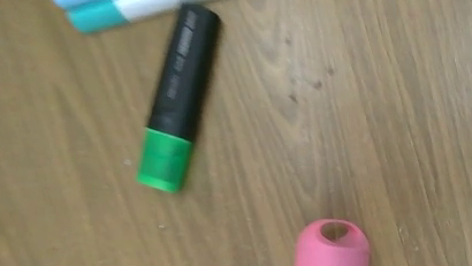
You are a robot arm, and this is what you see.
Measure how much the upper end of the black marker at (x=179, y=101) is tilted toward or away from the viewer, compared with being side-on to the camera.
6° away from the viewer.

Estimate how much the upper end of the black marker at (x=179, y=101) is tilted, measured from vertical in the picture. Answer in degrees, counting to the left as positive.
-14

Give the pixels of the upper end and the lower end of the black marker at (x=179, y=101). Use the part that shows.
(x=202, y=6) and (x=158, y=188)

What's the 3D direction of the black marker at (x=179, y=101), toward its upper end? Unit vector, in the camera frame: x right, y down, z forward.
x=0.29, y=-0.95, z=0.09

